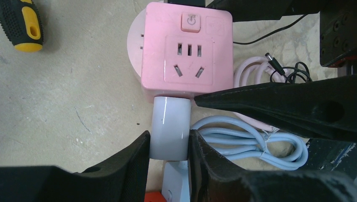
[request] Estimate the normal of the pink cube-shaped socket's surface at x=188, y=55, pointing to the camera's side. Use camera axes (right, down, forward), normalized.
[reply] [0.13, -0.13, -0.98]
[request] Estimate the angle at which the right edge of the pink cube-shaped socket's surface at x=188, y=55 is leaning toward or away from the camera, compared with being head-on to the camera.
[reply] 11° away
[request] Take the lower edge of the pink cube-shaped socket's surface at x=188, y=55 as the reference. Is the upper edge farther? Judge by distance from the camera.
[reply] yep
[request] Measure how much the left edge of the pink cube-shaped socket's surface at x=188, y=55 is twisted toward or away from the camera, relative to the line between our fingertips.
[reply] 7° toward
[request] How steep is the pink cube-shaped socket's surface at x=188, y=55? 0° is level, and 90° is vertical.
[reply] 14°
